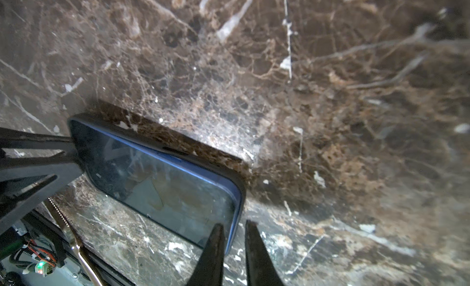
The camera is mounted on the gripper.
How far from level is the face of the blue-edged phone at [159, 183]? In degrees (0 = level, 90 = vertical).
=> 5°
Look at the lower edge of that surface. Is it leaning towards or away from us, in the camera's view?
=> Away from us
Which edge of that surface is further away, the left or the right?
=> The left edge
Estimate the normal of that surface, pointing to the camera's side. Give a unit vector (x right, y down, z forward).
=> [-0.35, 0.42, -0.83]
